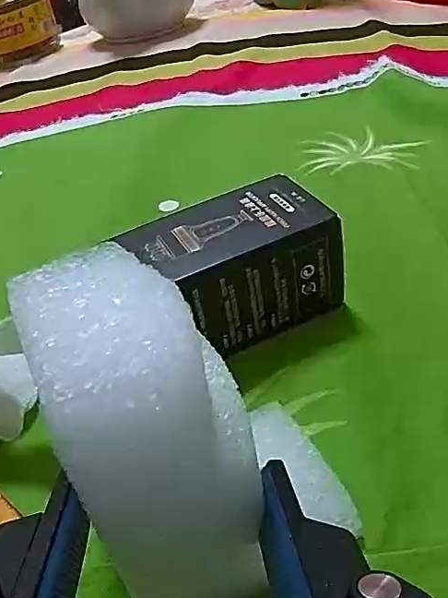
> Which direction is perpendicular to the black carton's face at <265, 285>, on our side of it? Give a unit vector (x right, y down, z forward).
x=0.41, y=0.44, z=-0.80
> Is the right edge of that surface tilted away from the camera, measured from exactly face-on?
yes
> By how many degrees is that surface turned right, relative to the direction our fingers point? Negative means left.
20
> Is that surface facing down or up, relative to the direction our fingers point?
down
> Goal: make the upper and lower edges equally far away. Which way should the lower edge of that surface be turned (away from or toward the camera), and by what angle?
turn it 29 degrees toward the camera
